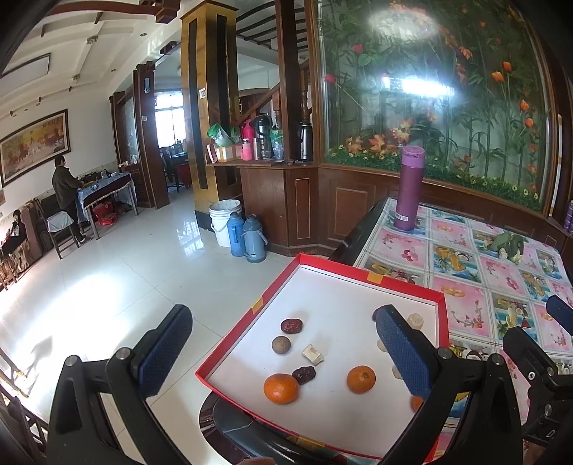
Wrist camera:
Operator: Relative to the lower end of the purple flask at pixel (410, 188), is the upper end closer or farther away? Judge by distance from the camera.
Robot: closer
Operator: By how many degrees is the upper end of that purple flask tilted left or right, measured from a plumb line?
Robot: left by 4°
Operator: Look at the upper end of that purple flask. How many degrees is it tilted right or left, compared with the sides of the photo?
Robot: right by 7°
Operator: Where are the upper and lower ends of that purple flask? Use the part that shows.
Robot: (413, 145) and (403, 230)
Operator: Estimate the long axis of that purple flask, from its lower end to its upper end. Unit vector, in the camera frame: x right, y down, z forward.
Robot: x=-0.05, y=-0.90, z=-0.43
